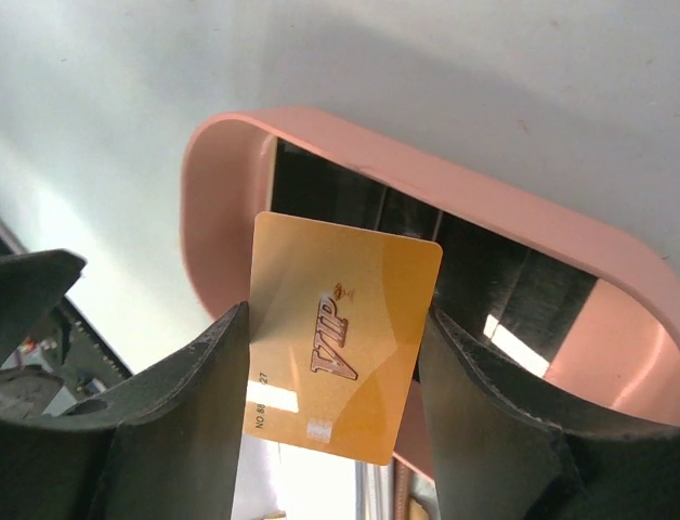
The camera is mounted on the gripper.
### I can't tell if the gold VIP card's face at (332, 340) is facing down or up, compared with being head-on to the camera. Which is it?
Down.

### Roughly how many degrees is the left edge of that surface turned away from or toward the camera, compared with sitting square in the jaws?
Away by 4°.

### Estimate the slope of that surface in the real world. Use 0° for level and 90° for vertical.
32°.

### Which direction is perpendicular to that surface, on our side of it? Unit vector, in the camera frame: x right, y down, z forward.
[-0.06, 0.31, -0.95]

